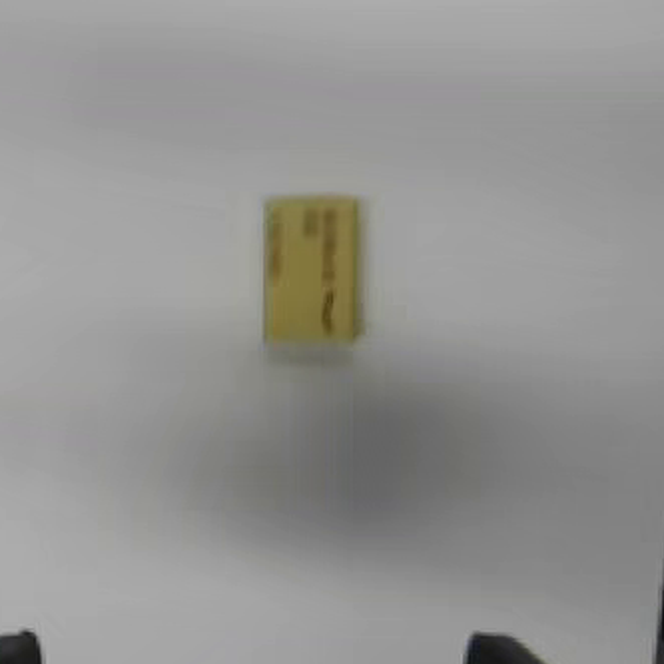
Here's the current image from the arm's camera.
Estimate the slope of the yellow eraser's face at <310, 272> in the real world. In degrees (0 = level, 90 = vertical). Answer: 1 deg.
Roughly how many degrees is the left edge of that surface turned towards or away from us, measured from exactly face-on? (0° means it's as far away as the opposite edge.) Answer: 0 deg.
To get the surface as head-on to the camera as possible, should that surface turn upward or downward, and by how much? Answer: Turn it downward by 5 deg.
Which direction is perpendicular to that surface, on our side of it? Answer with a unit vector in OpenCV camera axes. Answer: (0.02, -0.03, -1.00)
